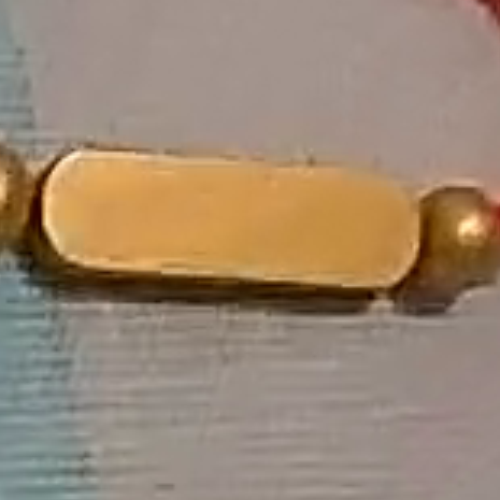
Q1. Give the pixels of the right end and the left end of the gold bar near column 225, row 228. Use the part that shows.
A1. column 418, row 244 and column 32, row 212

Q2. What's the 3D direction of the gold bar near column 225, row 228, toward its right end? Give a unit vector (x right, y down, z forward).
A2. x=0.91, y=0.07, z=0.41

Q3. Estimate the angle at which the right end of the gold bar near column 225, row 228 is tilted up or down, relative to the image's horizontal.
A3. 5° down.

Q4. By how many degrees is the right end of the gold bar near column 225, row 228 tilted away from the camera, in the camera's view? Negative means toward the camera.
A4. 23

